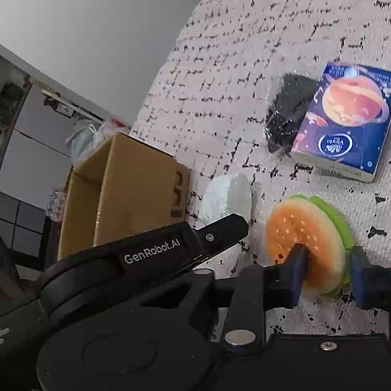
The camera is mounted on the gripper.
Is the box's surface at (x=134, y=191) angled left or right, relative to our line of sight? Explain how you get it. Normal (right, down, forward): x=0.59, y=-0.22, z=-0.78
Result: right
